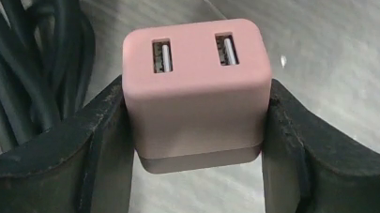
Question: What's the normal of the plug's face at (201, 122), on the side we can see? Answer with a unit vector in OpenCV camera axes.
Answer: x=0.07, y=0.73, z=-0.68

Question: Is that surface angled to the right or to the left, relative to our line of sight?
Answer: to the right

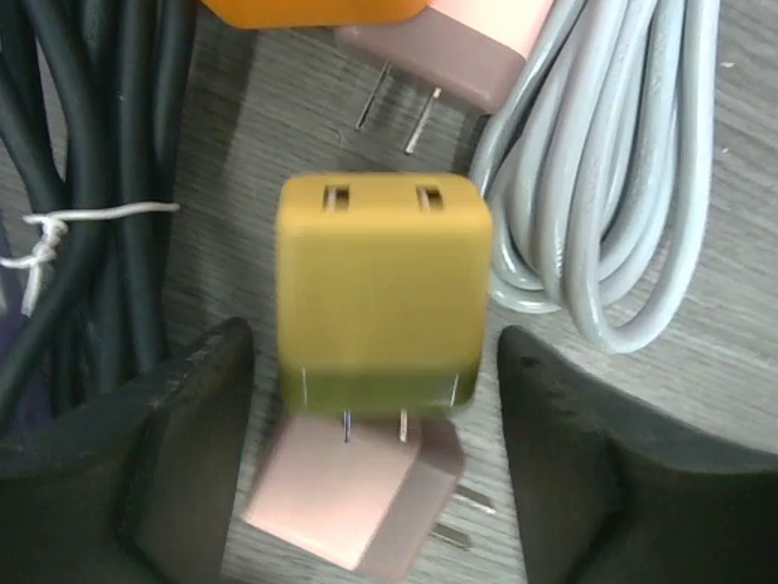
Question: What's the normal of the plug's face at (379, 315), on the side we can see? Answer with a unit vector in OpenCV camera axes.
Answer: x=0.07, y=0.38, z=-0.92

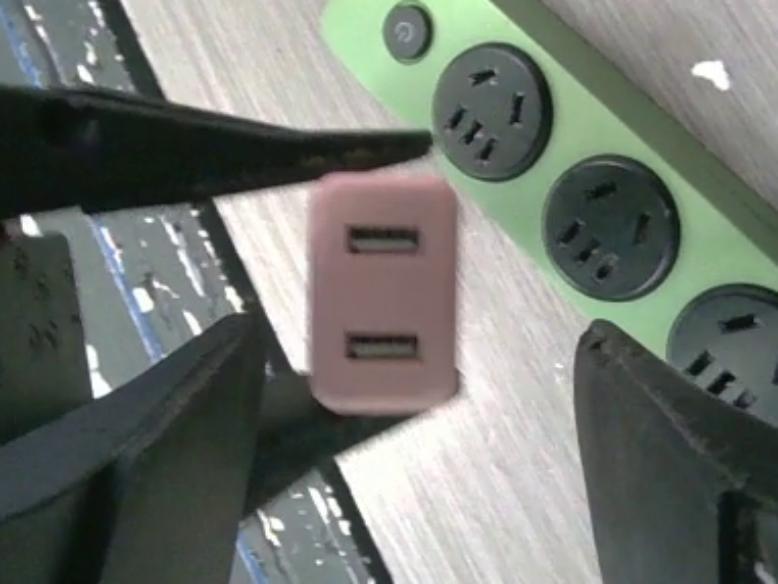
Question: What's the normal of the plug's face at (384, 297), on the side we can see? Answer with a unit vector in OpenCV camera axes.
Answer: x=0.00, y=0.11, z=-0.99

